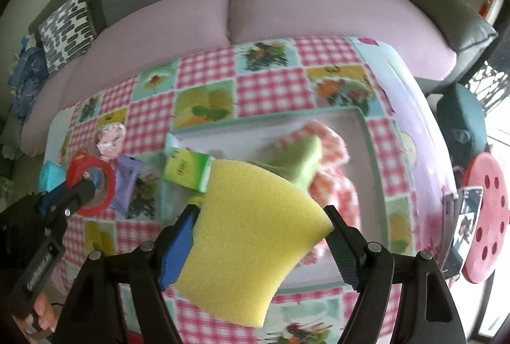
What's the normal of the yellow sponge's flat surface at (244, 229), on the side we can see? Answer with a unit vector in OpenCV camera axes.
[-0.13, -0.06, -0.99]
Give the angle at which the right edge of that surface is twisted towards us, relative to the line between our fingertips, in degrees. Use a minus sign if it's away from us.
6
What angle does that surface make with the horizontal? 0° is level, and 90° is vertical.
10°
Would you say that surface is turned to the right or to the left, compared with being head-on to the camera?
to the left
